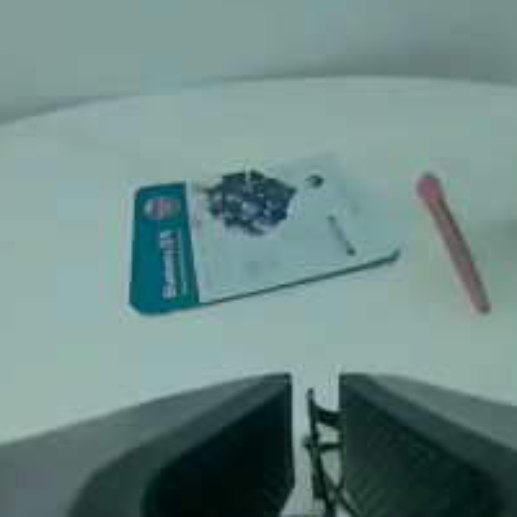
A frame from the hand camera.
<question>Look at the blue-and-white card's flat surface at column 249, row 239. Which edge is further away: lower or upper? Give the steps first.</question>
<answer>Normal (right, down, forward): x=-0.06, y=-0.69, z=-0.72
Result: Upper.</answer>
